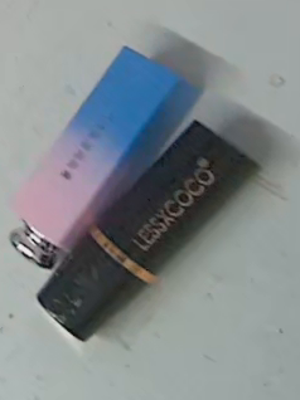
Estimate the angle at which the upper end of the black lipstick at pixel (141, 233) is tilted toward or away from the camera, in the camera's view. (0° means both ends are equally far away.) Toward by 6°.
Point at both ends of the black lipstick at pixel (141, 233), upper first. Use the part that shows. (229, 140) and (56, 322)
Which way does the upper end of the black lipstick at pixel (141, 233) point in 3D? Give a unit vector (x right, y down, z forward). (0.64, -0.76, -0.07)
